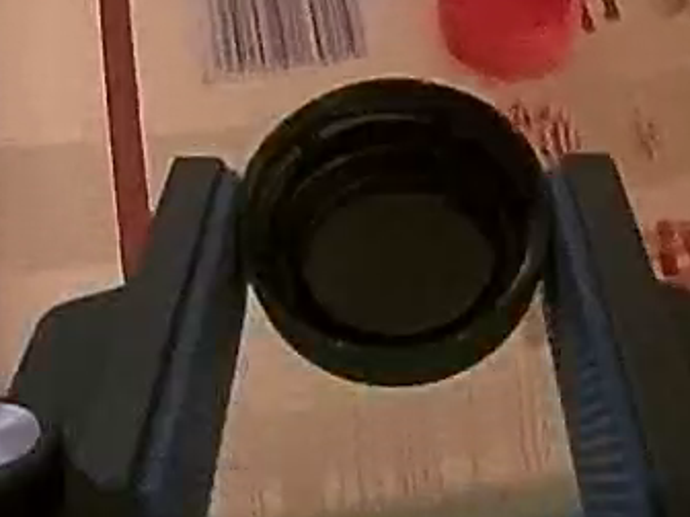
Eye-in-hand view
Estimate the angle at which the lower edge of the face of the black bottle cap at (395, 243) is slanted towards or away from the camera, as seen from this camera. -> 0°
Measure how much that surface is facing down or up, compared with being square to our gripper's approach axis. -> Up by 33°
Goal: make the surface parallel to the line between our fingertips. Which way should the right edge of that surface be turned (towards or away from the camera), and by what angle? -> 0°
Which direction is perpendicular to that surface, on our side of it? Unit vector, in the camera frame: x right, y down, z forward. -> x=-0.03, y=0.00, z=-1.00
